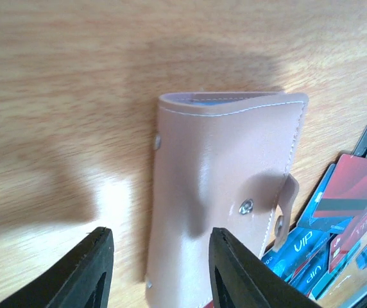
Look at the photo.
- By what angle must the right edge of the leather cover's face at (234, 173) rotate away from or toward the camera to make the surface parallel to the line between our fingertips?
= turn it 32° toward the camera
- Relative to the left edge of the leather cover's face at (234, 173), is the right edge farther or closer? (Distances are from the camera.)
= farther
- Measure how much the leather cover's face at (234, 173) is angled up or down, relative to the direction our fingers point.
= 1° down
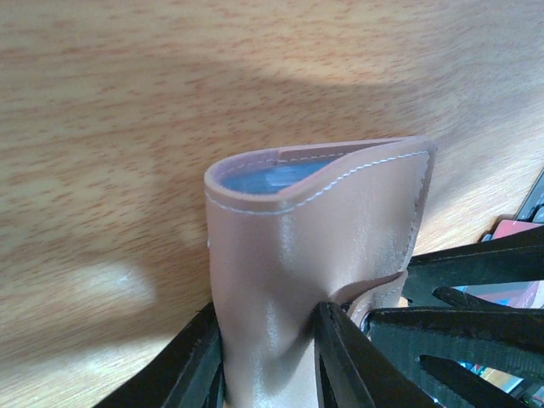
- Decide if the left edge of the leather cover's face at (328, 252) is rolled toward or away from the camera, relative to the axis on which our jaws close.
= toward
